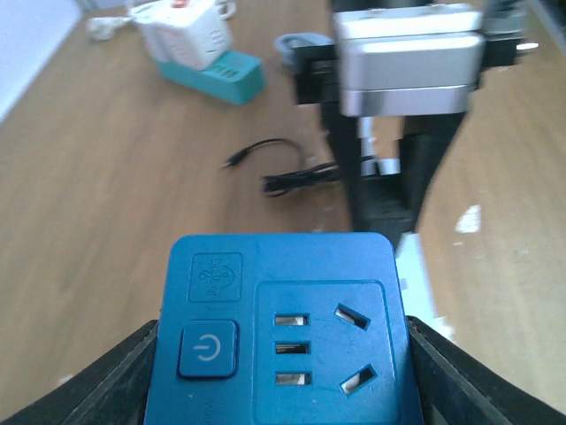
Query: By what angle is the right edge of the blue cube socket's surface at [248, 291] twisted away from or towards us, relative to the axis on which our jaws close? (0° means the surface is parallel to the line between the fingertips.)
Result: 1° away from us
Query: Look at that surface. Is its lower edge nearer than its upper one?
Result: Yep
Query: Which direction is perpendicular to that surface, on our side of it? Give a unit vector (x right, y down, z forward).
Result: (0.00, -0.49, -0.87)
